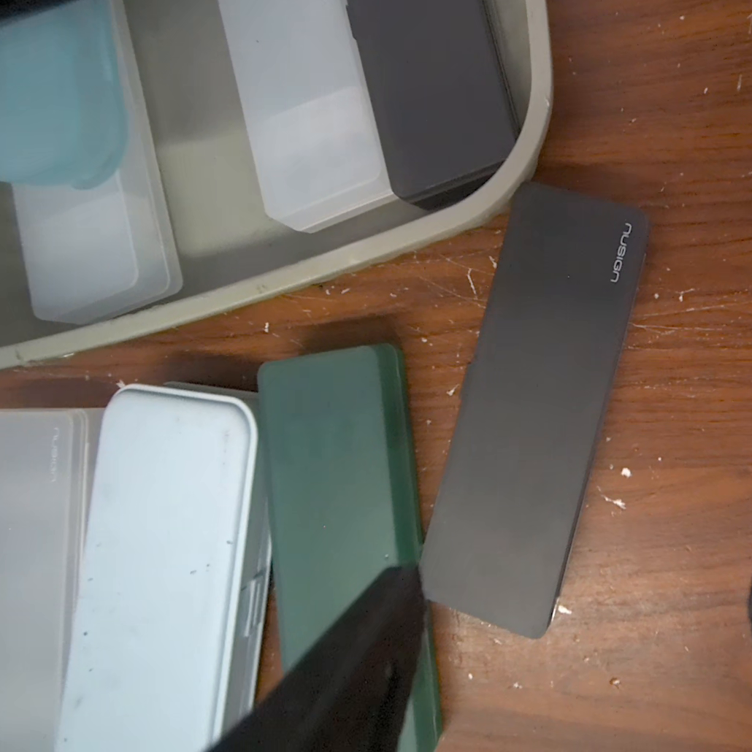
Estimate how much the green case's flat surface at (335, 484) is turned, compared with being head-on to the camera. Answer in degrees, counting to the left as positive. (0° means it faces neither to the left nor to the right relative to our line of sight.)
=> 31
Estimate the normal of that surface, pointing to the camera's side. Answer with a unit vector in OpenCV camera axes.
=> [-0.45, 0.01, -0.89]
